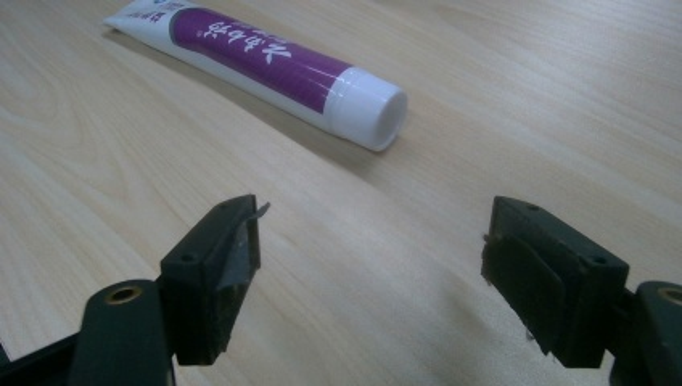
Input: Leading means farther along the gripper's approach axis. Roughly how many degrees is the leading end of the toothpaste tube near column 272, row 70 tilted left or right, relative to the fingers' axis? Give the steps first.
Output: Ends: left column 108, row 2; right column 401, row 124
Axis, right to left (right, down, forward): (-0.80, -0.44, 0.40)
Fingers: (-0.01, -0.31, 0.95)
Result: Left by 57°.
